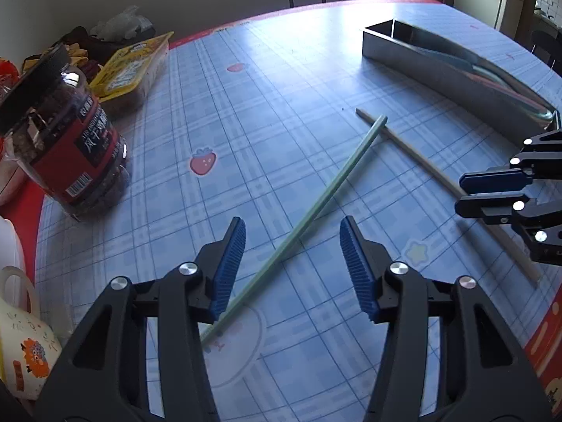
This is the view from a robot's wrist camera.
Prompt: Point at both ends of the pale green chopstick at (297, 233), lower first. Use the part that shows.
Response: (201, 341) and (384, 115)

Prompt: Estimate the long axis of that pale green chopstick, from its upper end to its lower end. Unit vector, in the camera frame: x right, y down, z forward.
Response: [-0.63, 0.74, -0.24]

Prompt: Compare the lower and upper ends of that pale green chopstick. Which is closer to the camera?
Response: Lower

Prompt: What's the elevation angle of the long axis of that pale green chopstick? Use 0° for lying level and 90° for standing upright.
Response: 3°

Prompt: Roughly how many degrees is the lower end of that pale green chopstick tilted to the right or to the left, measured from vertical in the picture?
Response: 39° left

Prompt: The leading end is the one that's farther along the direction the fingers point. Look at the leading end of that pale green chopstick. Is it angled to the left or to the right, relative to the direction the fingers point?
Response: Right

